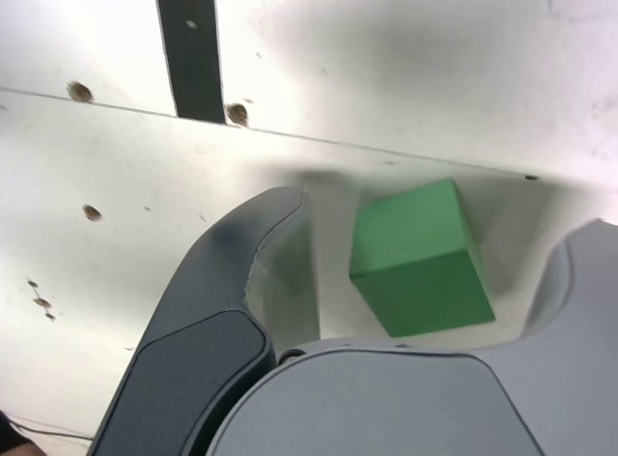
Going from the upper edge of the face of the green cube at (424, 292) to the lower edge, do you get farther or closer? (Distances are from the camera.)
farther
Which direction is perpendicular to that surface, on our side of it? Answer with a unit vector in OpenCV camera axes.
(-0.16, 0.61, -0.77)
